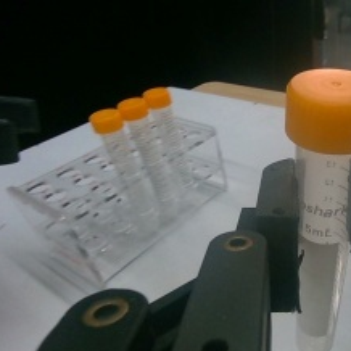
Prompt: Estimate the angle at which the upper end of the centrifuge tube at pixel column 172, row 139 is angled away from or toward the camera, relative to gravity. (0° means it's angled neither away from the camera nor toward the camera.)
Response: toward by 1 deg

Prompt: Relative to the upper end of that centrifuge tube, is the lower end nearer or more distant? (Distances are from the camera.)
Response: more distant

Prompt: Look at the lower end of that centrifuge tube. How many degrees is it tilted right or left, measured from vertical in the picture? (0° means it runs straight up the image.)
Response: right by 21 deg

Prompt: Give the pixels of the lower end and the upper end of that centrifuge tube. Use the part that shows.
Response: column 190, row 186 and column 153, row 88

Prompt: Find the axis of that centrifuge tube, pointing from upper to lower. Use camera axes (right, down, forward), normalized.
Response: (0.30, 0.81, 0.51)

